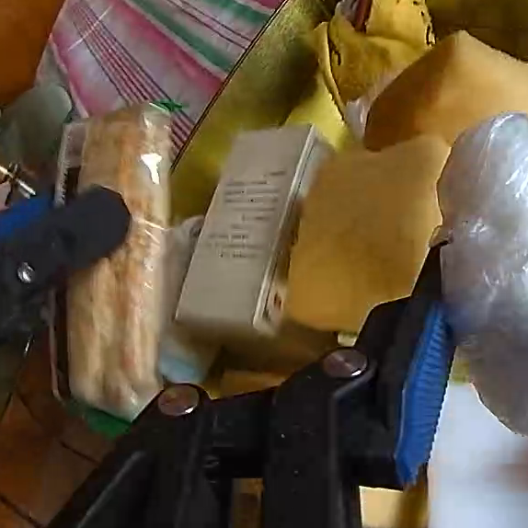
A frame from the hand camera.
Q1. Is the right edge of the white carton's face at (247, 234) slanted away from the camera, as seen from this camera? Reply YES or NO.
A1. NO

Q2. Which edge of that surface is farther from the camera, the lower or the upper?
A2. the upper edge

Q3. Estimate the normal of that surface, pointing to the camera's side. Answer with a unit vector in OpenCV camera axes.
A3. x=-0.61, y=-0.41, z=-0.68

